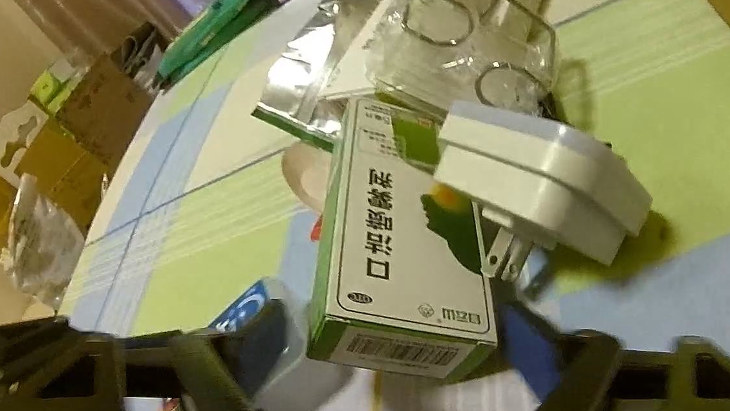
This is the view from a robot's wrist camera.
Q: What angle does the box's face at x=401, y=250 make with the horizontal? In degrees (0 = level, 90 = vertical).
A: 44°
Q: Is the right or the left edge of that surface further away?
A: the right edge
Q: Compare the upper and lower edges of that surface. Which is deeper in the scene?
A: the upper edge
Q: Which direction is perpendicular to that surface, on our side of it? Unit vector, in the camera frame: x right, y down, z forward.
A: [0.19, -0.63, -0.75]
